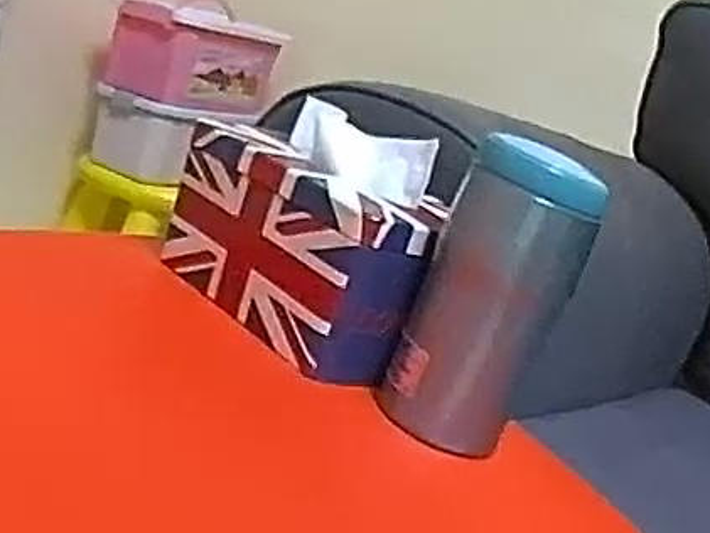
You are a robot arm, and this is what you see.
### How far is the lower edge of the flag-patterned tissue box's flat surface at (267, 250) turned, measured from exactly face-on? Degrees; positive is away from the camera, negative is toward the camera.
-6

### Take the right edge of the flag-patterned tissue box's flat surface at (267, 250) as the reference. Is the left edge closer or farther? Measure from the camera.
farther

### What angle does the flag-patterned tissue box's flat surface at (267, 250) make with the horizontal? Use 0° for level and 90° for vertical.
89°

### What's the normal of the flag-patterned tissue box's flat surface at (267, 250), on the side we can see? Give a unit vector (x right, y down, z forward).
x=-0.73, y=-0.08, z=-0.68

